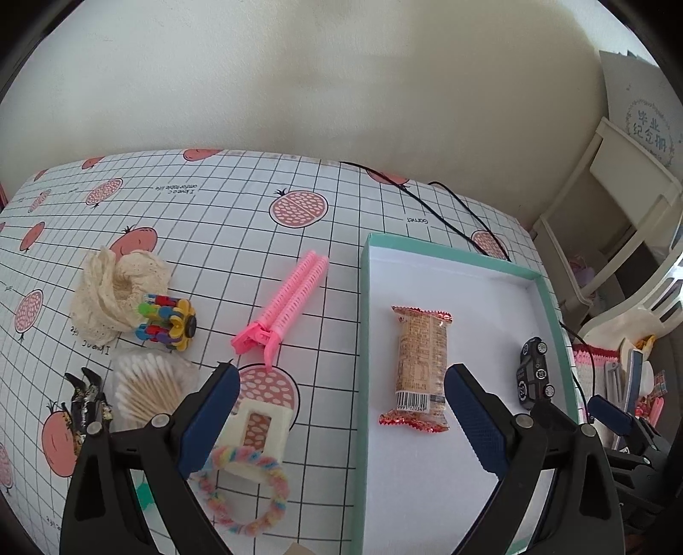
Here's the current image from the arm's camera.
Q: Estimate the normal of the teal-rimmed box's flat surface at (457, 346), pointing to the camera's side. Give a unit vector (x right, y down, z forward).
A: [0.17, -0.58, -0.80]
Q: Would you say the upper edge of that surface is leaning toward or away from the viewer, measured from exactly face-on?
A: Away from the viewer
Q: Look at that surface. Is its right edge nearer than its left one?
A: No
